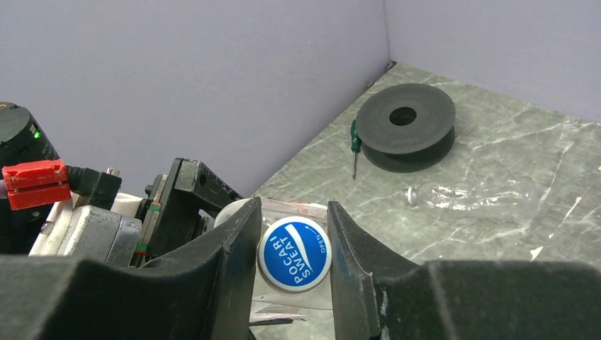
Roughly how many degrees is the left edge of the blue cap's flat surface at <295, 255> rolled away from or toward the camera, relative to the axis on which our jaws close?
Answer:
Toward the camera by 2 deg.
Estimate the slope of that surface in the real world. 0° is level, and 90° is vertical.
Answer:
30 deg.
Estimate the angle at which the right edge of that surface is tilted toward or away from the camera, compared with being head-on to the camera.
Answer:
0 deg.
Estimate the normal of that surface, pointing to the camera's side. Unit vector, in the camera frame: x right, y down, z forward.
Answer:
[0.01, -0.27, -0.96]
